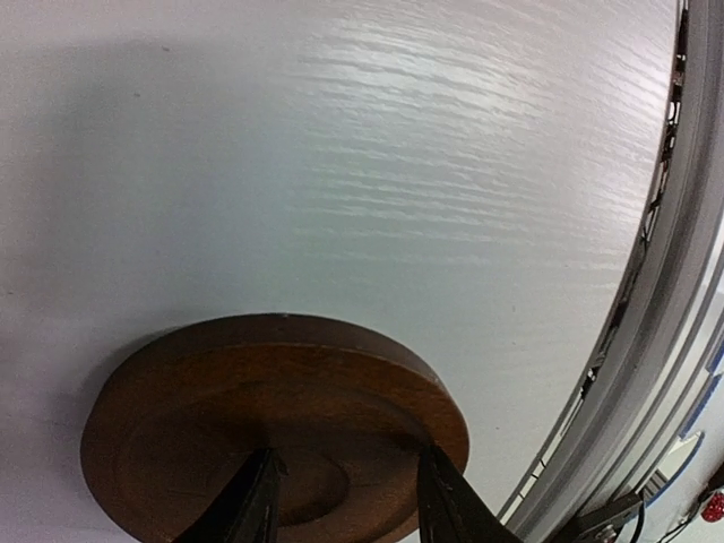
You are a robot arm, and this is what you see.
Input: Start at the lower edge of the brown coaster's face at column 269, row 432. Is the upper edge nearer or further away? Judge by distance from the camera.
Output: Nearer.
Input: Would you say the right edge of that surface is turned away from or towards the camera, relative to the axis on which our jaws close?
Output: Away from the camera.
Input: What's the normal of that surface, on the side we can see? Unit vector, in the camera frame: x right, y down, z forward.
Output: x=0.19, y=0.39, z=-0.90
